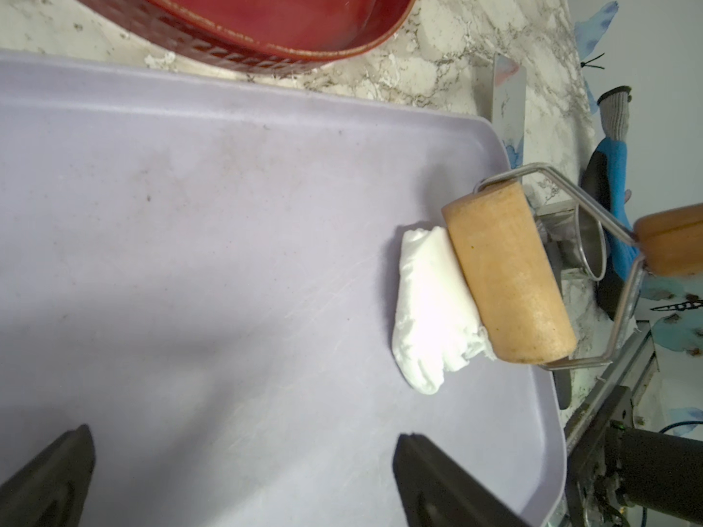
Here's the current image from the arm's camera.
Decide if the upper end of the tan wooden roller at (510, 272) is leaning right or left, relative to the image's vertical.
left
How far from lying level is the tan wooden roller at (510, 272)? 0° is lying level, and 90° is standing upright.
2°
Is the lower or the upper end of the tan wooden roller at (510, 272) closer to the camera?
upper
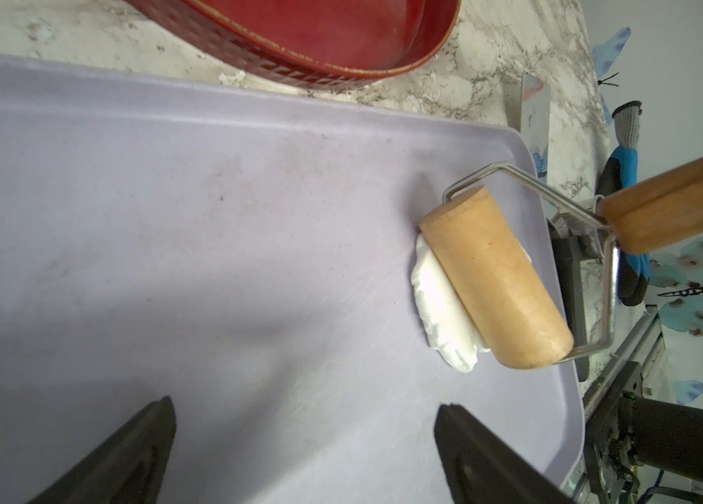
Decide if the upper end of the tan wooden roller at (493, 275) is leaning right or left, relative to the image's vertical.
left
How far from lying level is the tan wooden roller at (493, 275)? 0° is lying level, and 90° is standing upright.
7°
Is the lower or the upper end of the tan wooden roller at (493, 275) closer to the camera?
upper
